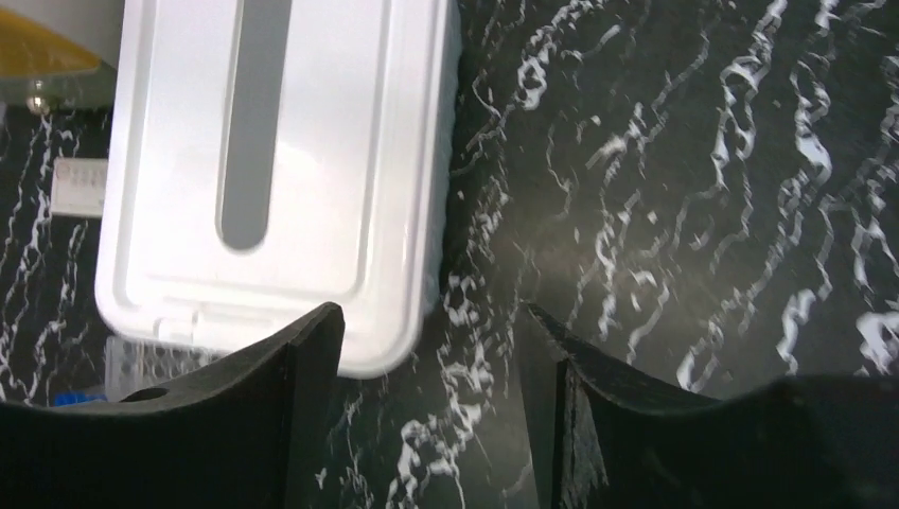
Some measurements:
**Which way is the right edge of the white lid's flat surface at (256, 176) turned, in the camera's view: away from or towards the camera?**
towards the camera

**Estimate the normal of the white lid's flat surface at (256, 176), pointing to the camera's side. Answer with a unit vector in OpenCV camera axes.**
(-0.20, -0.05, -0.98)

